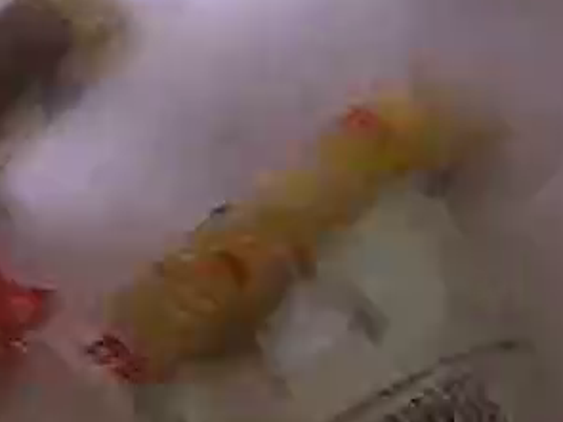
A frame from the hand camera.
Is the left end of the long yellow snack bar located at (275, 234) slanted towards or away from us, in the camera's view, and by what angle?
towards us by 13 deg
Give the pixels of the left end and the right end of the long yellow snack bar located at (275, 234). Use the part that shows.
(103, 371) and (441, 88)
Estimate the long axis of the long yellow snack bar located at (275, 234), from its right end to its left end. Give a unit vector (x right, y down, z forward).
[-0.73, 0.64, -0.23]
